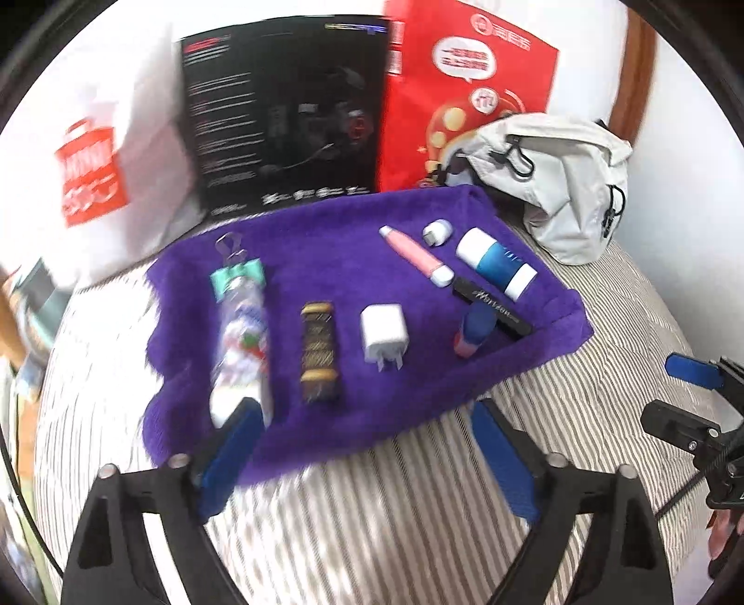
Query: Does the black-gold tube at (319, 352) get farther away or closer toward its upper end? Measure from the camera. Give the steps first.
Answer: Ends: upper (317, 301); lower (322, 402)
Axis, lower to upper (right, down, forward): [-0.14, -0.77, 0.63]
Result: farther away
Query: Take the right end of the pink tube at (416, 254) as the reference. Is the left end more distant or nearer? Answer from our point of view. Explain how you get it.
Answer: Ends: left (381, 228); right (450, 282)
Axis, right to left (right, down, forward): [-0.62, -0.61, 0.50]
Result: more distant
